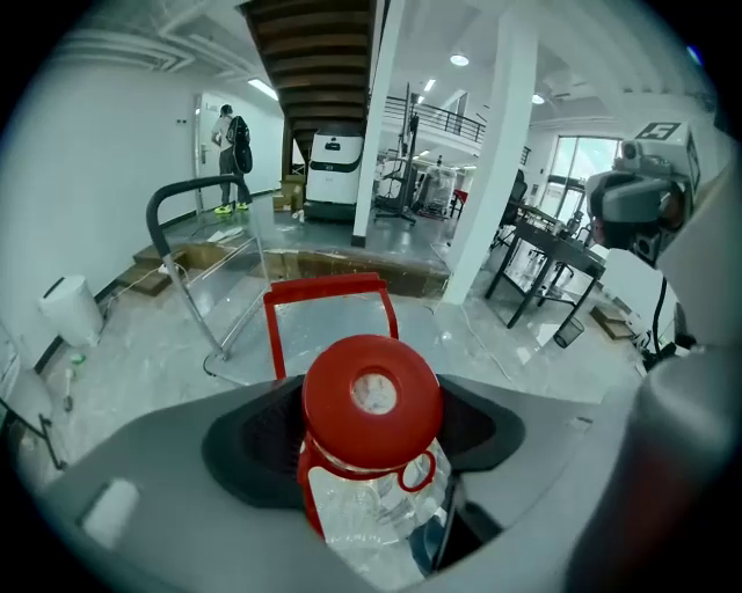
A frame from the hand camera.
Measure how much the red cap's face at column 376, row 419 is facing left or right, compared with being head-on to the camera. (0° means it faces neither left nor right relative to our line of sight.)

8 degrees right

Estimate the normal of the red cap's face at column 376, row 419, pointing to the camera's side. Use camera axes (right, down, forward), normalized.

x=0.12, y=-0.61, z=-0.78

